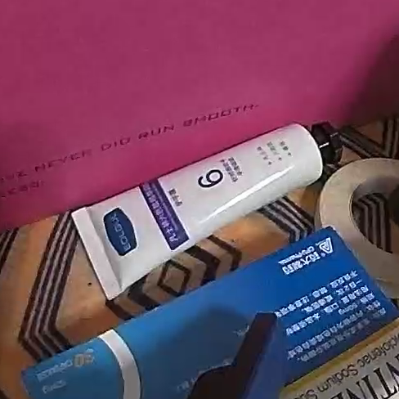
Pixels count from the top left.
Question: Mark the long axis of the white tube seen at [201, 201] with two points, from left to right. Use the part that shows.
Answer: [87, 263] and [317, 143]

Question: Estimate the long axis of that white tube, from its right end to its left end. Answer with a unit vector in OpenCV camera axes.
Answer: [-0.88, 0.45, -0.13]

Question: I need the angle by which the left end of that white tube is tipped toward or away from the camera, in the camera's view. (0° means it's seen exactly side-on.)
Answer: toward by 8°

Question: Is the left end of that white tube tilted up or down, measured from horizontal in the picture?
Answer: down

